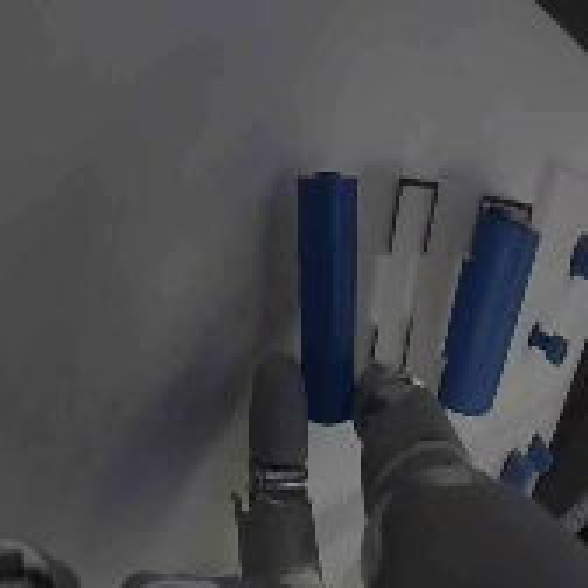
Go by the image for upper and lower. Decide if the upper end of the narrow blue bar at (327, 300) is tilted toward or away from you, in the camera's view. toward
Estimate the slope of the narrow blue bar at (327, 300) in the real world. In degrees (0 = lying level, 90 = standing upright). 2°
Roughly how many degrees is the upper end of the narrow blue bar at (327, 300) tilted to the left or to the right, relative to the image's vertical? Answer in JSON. {"direction": "none", "degrees": 0}
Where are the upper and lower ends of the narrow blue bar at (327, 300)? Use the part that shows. (327, 173) and (327, 425)
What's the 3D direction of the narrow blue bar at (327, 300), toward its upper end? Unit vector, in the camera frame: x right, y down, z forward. (-0.04, -0.94, -0.33)
